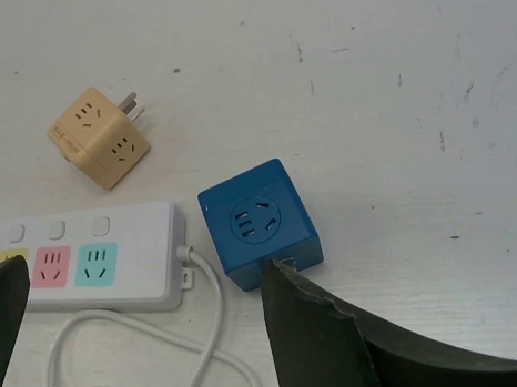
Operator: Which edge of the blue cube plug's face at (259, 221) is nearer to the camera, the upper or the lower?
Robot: the lower edge
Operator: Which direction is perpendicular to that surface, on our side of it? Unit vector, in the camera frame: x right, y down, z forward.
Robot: x=-0.18, y=-0.39, z=-0.90
